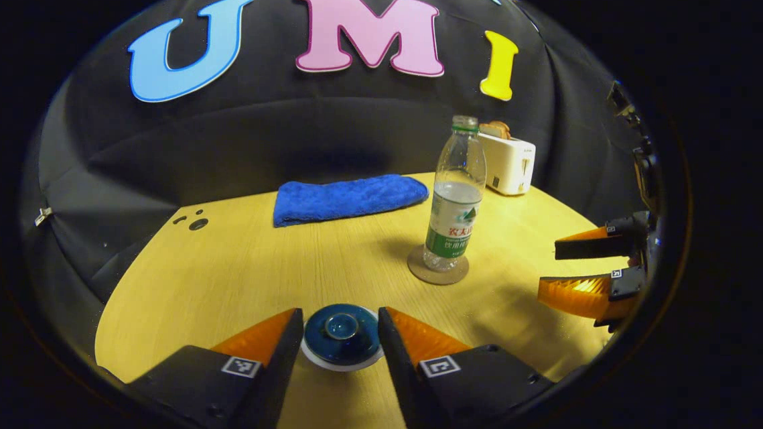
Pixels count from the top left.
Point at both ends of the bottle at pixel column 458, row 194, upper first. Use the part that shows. column 465, row 115 and column 438, row 271
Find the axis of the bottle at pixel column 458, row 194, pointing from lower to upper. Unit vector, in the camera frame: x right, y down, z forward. (0.05, -0.90, -0.43)
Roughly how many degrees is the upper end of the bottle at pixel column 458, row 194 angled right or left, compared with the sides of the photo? Right by 10 deg
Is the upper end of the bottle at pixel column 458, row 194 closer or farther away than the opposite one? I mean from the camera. Closer
